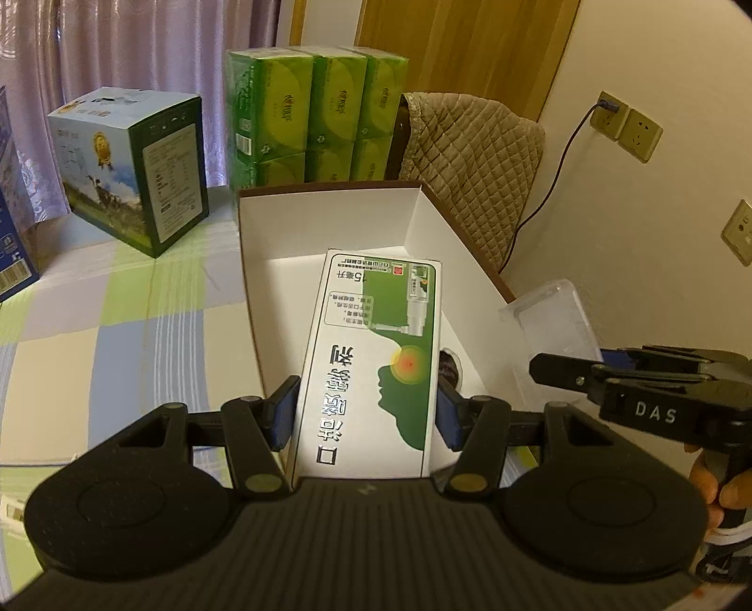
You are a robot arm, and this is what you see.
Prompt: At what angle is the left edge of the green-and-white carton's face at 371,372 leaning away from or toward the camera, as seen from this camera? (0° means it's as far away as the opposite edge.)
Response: 4 degrees toward.

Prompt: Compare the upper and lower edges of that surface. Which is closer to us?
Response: Lower.

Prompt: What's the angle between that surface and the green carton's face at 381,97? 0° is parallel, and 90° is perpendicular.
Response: 81 degrees.

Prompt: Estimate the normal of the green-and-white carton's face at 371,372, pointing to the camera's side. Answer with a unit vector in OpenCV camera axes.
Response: (0.09, -0.44, -0.89)

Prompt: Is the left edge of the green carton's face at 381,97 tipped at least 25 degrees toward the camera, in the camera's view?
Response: Yep.

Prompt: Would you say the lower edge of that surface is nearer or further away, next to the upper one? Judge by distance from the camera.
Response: Further away.

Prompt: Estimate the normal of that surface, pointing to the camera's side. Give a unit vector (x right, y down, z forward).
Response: (0.67, 0.62, -0.41)

